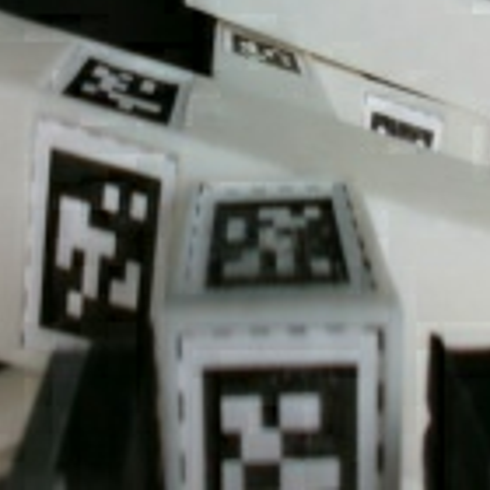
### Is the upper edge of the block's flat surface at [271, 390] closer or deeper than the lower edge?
closer

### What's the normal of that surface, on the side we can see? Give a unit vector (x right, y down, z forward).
x=-0.01, y=0.38, z=-0.92

